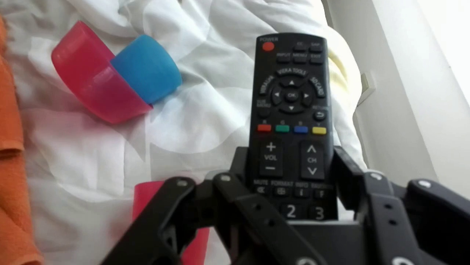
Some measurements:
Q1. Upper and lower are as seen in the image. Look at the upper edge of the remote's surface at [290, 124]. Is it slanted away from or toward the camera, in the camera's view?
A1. Away.

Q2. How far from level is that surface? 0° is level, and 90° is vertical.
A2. 16°.

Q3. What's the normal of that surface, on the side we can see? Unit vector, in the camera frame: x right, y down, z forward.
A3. [-0.11, -0.40, -0.91]

